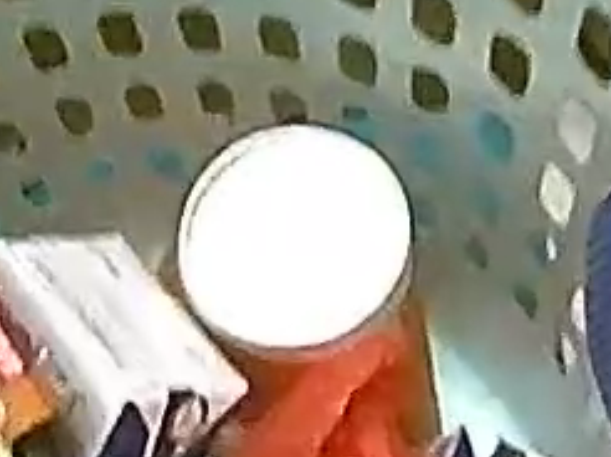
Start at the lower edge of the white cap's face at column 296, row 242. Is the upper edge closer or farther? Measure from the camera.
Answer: Farther.
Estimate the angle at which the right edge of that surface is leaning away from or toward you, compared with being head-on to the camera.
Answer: Toward me by 5 degrees.
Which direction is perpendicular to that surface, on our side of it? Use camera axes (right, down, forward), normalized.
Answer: x=-0.08, y=-0.30, z=-0.95
